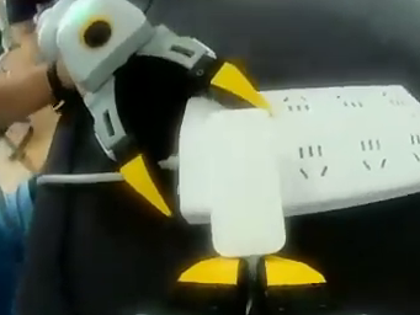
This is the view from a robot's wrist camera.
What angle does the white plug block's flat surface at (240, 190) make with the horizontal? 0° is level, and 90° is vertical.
19°.

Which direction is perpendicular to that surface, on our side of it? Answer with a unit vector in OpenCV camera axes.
(-0.20, -0.26, -0.95)

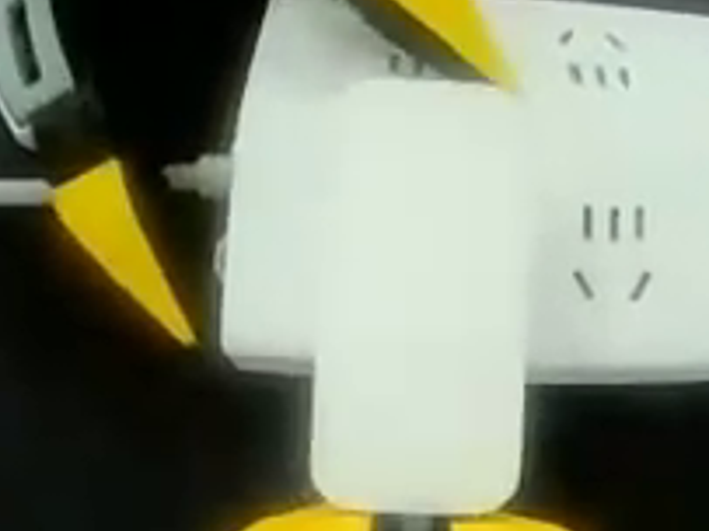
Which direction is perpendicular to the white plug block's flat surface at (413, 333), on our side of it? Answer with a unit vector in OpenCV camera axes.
(-0.11, -0.09, -0.99)

